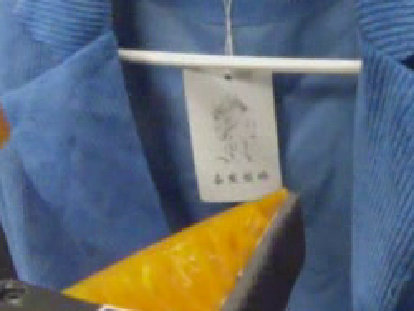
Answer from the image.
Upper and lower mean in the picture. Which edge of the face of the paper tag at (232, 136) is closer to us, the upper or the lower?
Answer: Upper.
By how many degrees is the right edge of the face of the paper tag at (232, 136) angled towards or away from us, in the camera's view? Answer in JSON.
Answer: {"direction": "towards", "degrees": 5}
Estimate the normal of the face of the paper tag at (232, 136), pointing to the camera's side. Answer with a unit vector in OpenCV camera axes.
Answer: (-0.12, 0.37, -0.92)
